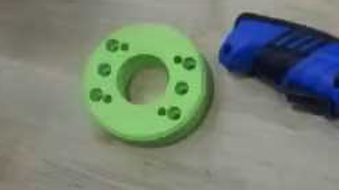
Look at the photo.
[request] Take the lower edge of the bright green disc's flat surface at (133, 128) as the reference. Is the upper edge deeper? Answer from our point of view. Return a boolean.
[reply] True
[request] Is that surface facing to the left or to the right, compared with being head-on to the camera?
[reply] To the left.
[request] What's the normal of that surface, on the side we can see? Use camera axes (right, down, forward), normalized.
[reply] [-0.25, -0.38, -0.89]
